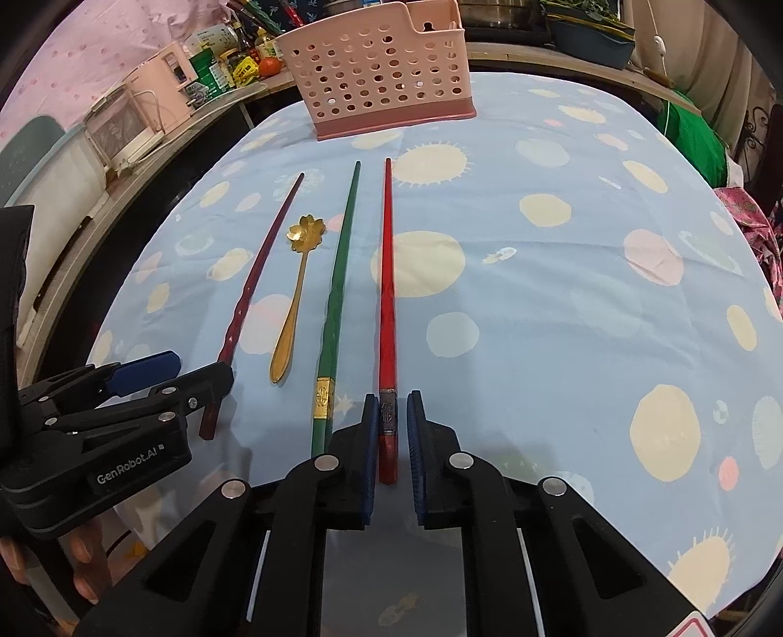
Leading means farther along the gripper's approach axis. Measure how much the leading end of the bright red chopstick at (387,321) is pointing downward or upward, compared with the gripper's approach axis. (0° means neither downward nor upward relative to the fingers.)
Up by 44°.
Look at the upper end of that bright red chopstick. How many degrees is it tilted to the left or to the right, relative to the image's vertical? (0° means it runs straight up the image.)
0°.
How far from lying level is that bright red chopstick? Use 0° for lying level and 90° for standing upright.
1°.
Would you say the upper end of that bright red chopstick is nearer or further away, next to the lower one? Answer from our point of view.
Further away.
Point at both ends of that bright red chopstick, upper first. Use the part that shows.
(388,158) and (388,484)
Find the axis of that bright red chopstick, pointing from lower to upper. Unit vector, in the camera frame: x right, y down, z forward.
x=-0.01, y=-0.84, z=0.55
